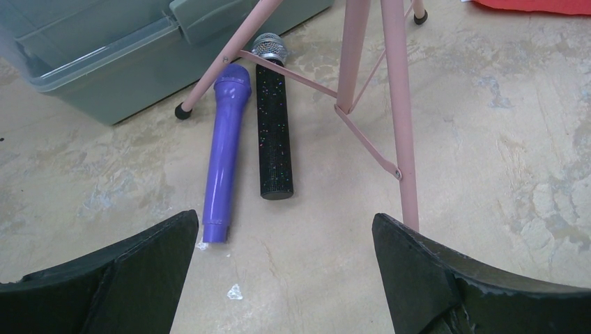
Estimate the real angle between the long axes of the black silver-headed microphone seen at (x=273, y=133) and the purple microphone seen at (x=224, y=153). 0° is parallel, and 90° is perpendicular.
8°

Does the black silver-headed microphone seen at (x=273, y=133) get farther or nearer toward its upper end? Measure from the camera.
farther

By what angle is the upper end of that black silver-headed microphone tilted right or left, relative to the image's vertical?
left by 3°

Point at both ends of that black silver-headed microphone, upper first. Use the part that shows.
(x=269, y=64) and (x=277, y=199)

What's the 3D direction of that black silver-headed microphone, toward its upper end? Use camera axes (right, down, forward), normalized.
[-0.08, -0.93, 0.37]

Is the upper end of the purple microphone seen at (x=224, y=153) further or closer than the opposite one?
further

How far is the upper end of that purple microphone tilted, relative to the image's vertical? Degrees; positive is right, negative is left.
8

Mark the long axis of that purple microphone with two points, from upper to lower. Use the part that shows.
(x=237, y=63) and (x=211, y=243)

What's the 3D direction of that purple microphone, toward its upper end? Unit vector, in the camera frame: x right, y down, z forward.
[0.06, -0.95, 0.32]

